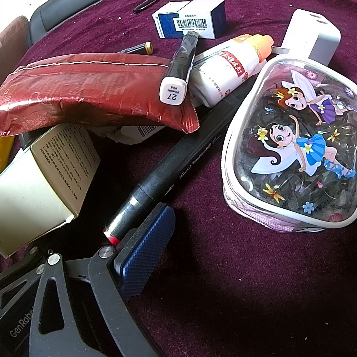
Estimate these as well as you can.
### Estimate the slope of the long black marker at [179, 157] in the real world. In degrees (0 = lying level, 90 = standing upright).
0°

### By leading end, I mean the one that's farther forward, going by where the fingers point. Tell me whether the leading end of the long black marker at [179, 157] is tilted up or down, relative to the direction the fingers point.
up

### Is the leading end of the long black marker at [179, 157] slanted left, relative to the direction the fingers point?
no

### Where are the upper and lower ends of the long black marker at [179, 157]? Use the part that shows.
[258, 79] and [109, 241]

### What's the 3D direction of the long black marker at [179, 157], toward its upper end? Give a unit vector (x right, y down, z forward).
(0.67, -0.74, 0.06)

